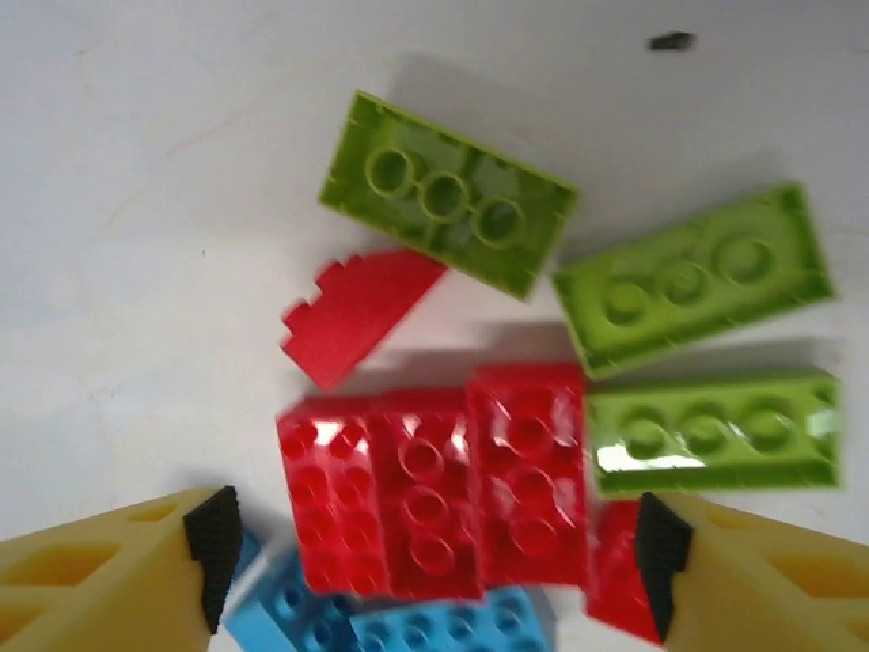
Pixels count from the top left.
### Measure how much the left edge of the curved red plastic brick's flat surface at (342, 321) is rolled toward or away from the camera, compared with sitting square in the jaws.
away by 12 degrees

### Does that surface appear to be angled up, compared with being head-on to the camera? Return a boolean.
false

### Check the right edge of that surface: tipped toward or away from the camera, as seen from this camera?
toward

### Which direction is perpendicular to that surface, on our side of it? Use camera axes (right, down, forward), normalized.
(-0.22, 0.23, -0.95)

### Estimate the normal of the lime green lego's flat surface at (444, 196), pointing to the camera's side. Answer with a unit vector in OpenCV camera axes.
(-0.20, 0.20, -0.96)

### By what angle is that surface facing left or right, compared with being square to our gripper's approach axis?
left by 12 degrees

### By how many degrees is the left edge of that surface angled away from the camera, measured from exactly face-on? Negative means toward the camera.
10

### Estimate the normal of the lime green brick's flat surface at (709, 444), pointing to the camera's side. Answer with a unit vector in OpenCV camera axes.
(-0.20, 0.20, -0.96)

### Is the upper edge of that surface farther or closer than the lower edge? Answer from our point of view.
closer

